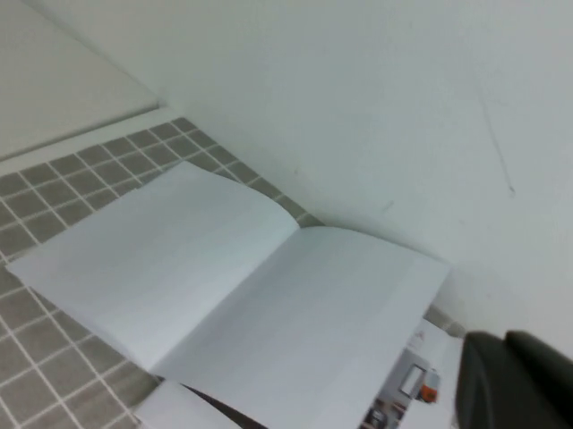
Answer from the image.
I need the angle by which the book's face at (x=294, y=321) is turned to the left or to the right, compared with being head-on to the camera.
Right by 4°
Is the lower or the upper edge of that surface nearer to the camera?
Lower
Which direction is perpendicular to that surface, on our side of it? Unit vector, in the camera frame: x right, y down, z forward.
[0.04, -0.76, -0.65]
